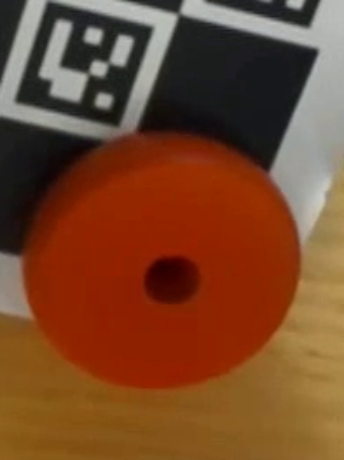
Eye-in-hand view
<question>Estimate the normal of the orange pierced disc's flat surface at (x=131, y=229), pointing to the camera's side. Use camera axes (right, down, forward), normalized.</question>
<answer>x=0.21, y=0.46, z=-0.86</answer>
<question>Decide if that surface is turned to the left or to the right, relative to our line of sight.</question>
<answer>to the right</answer>
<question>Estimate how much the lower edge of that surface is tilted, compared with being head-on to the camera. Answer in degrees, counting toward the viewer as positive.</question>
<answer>-28</answer>
